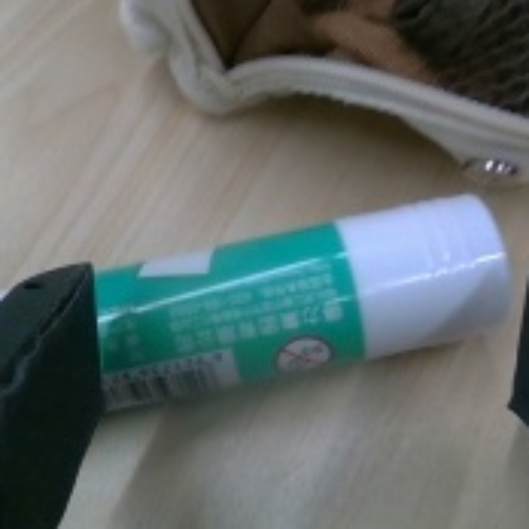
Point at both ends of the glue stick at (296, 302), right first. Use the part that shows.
(505, 253) and (95, 349)
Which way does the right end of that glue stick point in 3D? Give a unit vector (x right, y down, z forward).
(0.97, -0.23, -0.02)
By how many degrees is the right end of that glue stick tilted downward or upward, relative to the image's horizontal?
13° up
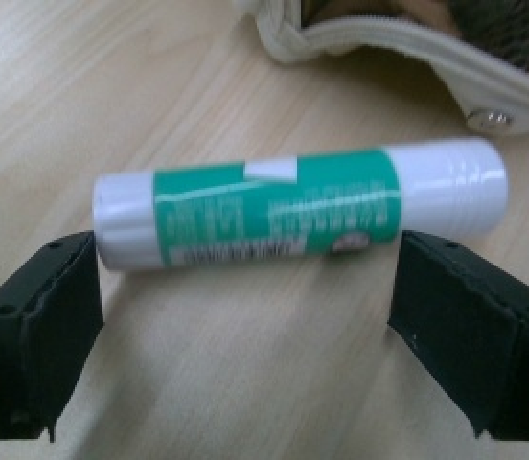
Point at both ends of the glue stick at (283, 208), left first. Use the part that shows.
(94, 231) and (507, 181)
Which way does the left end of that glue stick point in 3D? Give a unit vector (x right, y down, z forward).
(-0.98, 0.12, -0.14)
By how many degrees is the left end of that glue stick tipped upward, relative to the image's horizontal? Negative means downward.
-7
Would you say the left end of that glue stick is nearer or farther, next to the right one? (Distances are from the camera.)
nearer
